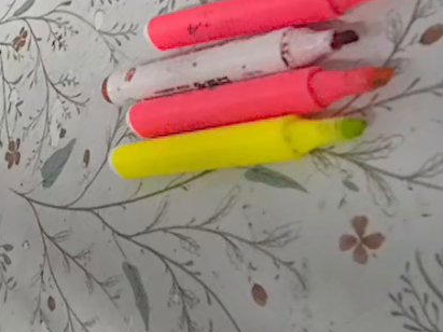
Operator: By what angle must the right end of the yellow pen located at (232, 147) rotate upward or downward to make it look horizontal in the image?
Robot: turn it 9° downward
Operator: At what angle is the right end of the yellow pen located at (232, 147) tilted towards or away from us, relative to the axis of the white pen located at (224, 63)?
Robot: 0°
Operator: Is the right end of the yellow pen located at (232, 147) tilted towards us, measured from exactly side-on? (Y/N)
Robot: Y
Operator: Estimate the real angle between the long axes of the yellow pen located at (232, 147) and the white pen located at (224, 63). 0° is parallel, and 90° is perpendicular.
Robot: 3°
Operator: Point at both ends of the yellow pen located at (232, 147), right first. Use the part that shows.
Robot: (365, 126) and (111, 166)
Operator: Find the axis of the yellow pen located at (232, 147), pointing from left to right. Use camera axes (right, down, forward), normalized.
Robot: (0.75, -0.10, -0.65)
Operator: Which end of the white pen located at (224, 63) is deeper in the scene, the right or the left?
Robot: the left end
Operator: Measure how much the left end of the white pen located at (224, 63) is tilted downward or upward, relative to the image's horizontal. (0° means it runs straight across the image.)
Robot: 12° downward
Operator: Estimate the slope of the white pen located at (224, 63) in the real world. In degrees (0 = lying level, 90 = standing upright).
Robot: 2°
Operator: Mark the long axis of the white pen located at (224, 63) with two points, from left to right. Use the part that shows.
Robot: (102, 90) and (358, 35)
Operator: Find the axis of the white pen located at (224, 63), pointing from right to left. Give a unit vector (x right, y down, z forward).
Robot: (-0.76, 0.05, 0.65)
